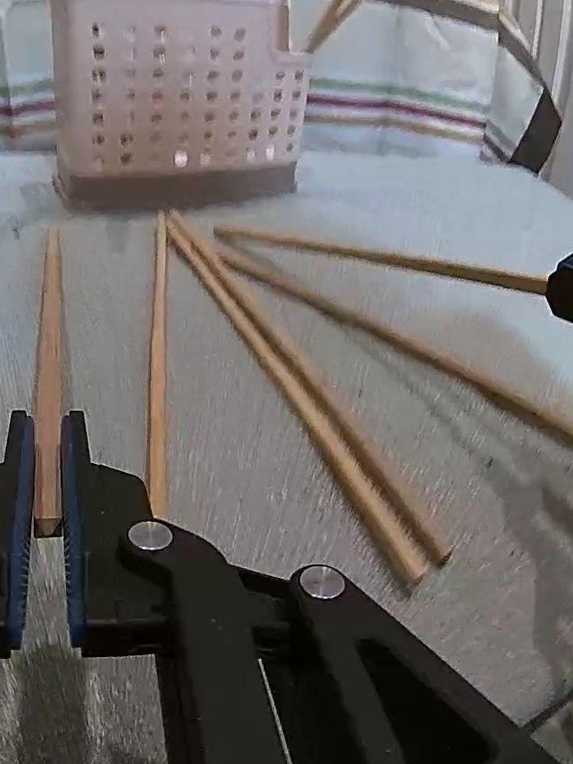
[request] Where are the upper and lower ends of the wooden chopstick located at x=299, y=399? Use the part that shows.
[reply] x=163, y=222 and x=418, y=582
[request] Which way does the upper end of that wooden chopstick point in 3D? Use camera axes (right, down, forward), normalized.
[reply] [-0.49, -0.65, 0.58]
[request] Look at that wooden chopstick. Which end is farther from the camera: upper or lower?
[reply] upper
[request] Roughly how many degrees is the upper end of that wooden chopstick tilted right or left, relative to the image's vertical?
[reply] left by 35°
